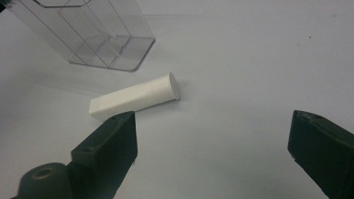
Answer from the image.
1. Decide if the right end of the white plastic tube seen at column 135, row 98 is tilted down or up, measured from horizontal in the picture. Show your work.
Ends: right column 178, row 85; left column 89, row 111
Result: Up
